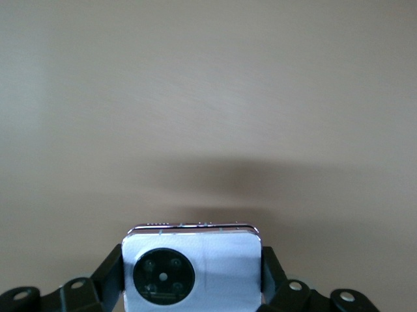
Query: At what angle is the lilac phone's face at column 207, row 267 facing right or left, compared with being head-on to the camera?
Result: 2 degrees right
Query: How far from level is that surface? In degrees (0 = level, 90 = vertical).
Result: 7 degrees
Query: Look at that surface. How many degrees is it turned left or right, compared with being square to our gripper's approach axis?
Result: 3 degrees right
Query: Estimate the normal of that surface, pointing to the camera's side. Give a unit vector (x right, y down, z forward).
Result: x=0.04, y=0.05, z=-1.00
